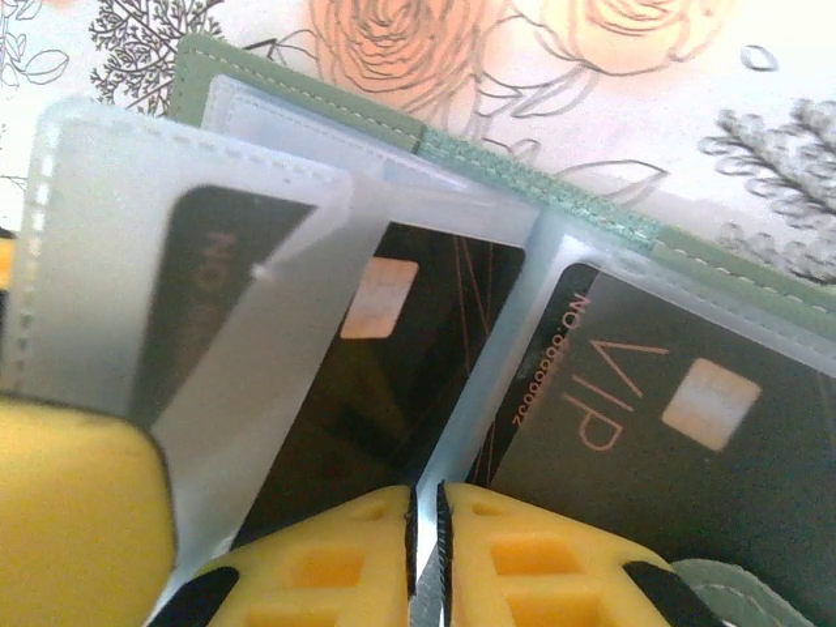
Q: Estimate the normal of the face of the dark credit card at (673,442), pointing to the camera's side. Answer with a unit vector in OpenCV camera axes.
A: x=-0.46, y=0.12, z=-0.88
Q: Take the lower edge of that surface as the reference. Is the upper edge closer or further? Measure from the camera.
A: Closer.
